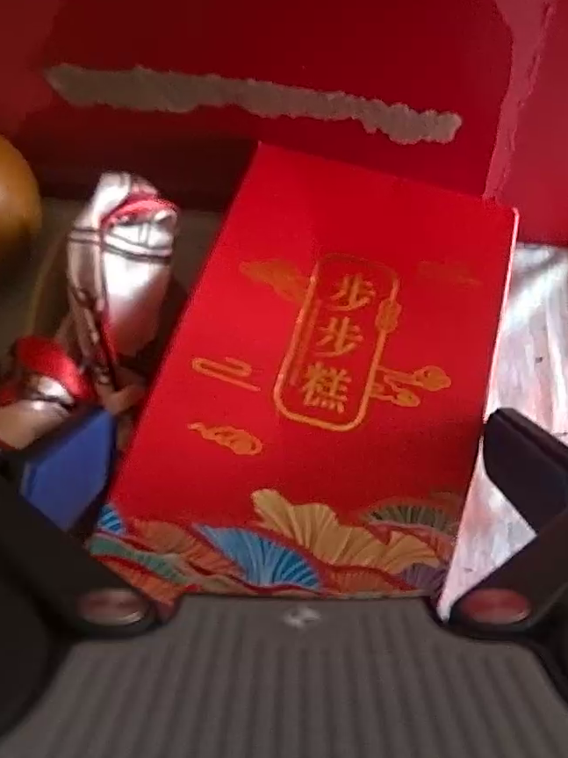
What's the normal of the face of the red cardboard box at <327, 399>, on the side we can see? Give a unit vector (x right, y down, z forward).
x=0.00, y=-0.34, z=-0.94

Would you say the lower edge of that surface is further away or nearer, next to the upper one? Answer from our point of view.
Nearer.

